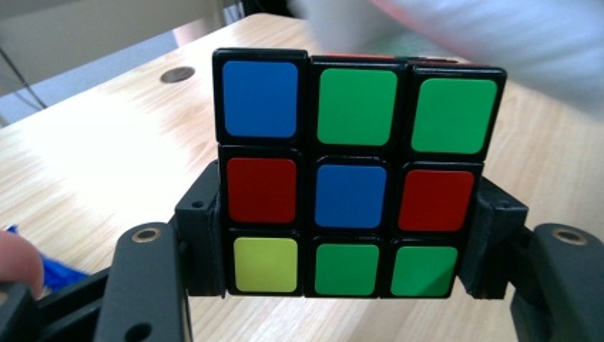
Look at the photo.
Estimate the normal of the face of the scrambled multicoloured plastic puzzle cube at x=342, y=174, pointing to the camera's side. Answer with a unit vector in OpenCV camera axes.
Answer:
[0.00, 0.30, -0.95]
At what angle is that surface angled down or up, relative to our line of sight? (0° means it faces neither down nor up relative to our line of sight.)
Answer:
Down by 18 deg.
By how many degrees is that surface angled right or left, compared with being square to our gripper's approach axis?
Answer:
0 deg.
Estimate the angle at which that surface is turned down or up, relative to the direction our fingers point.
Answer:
0 deg.
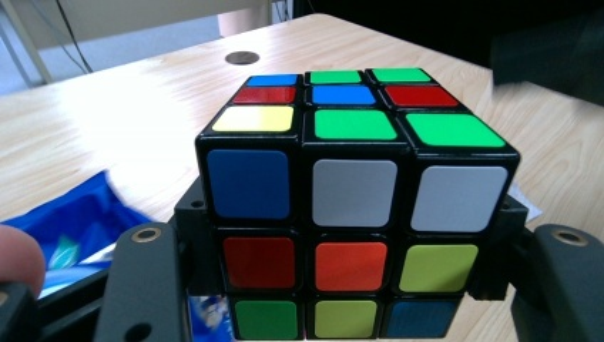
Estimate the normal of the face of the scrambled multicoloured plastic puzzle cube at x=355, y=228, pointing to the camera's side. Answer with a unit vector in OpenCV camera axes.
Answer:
[-0.05, 0.45, -0.89]
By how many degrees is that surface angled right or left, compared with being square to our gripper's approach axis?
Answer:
Left by 3 deg.
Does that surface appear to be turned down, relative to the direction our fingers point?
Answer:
Yep.
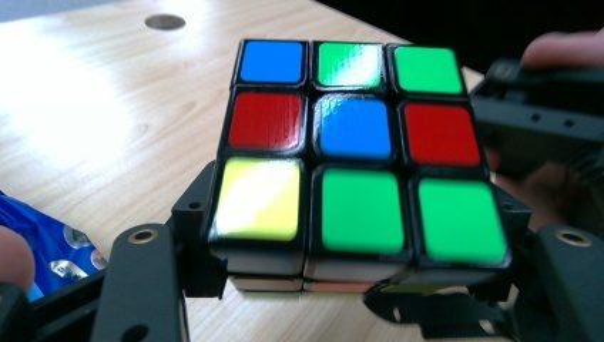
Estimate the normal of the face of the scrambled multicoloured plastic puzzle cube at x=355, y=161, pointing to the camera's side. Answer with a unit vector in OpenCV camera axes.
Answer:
[0.00, -0.47, -0.88]
